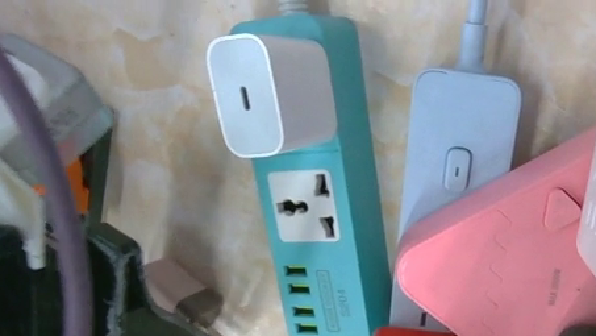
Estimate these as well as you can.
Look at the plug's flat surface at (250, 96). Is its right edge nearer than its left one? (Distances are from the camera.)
Yes
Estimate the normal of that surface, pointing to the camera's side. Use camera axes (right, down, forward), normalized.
[-0.53, 0.15, -0.83]
